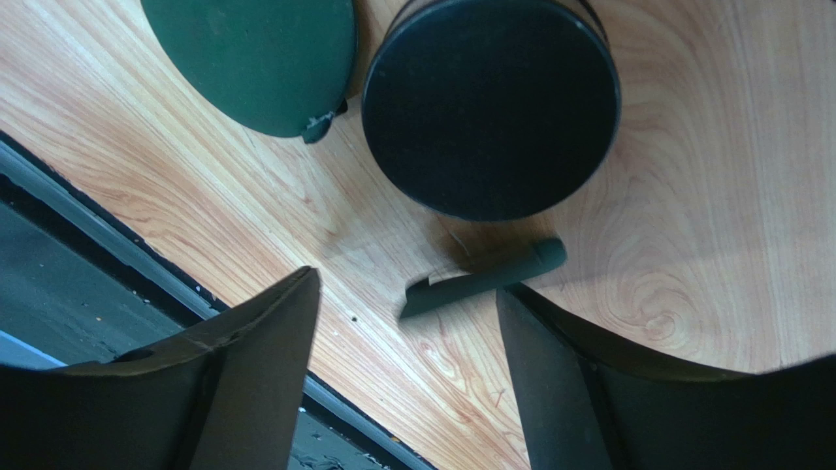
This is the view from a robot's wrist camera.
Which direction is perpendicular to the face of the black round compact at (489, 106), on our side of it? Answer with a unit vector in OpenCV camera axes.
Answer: (-0.15, 0.67, -0.73)
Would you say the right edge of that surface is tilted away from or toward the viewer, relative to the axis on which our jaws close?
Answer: Toward
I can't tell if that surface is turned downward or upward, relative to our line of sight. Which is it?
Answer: Down
